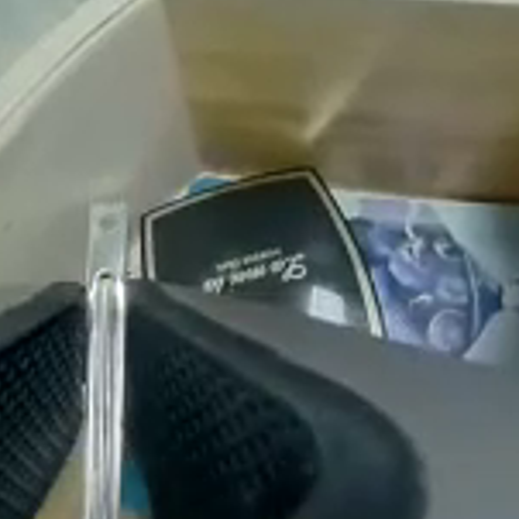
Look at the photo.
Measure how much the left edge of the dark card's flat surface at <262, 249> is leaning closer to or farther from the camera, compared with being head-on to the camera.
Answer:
2° farther from the camera
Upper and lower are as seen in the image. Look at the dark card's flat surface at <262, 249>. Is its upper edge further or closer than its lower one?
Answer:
further
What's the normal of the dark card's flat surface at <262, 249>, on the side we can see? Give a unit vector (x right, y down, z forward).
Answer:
(-0.03, -0.31, -0.95)
